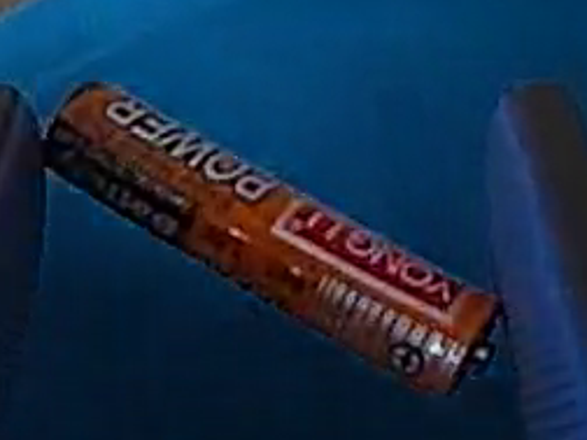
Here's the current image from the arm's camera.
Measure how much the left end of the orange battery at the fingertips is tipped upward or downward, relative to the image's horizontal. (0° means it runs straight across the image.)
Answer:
up by 31°
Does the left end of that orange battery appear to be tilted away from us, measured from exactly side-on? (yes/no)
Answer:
yes
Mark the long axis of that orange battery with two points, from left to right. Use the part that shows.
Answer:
(59, 105) and (482, 359)
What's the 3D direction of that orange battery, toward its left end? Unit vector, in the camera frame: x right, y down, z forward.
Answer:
x=-0.82, y=-0.50, z=0.27
